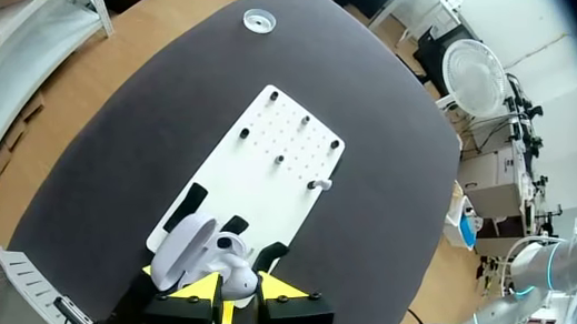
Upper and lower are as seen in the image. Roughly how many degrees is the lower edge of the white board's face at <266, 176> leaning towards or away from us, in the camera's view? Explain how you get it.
Normal (right, down, forward): [0.37, -0.24, -0.90]
Result: 11° towards

